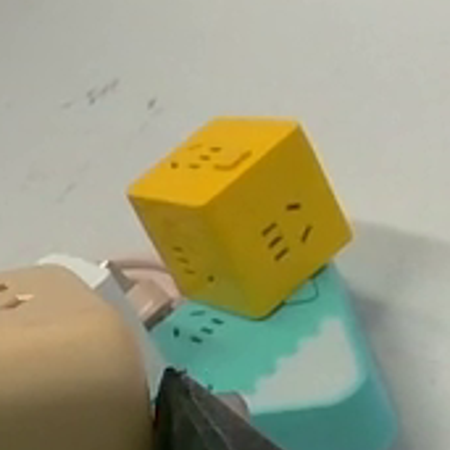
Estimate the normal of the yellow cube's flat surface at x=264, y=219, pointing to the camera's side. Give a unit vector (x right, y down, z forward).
[0.59, 0.12, -0.79]
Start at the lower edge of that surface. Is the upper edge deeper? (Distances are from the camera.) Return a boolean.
False
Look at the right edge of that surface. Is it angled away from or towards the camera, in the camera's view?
Away from the camera.
